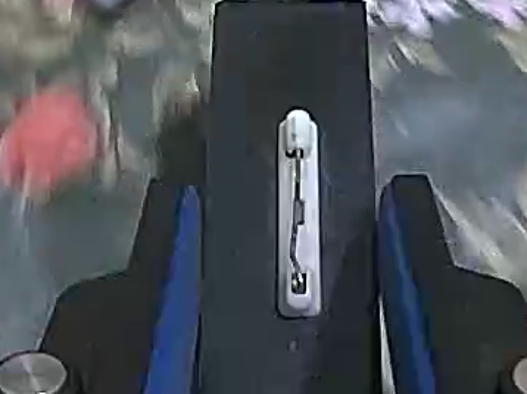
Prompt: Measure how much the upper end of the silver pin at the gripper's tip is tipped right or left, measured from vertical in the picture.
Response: 0°.

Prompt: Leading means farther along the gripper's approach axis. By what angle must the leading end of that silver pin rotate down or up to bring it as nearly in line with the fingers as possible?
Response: Turn it down by 37°.

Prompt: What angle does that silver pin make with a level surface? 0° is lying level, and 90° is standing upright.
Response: 5°.

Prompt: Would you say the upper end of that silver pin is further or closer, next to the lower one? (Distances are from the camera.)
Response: Further.

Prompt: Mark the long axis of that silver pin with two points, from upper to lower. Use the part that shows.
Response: x=298, y=108 and x=299, y=316

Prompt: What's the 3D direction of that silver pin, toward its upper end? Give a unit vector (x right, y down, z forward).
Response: [0.02, -0.92, 0.40]

